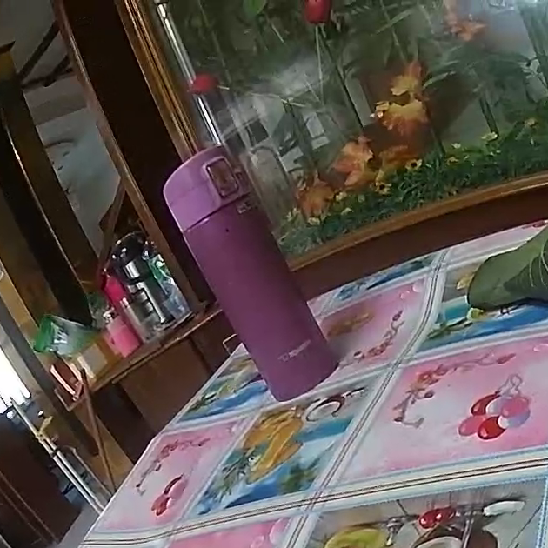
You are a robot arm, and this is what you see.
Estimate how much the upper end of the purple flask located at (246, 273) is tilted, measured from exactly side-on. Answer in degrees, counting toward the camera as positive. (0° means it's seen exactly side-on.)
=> 7
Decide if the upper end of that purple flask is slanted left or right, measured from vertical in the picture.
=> Left
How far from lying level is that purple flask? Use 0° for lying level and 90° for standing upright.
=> 87 deg
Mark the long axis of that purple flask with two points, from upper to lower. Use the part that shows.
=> (190, 156) and (309, 390)
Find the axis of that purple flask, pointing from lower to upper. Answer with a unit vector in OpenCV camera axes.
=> (-0.46, -0.87, -0.15)
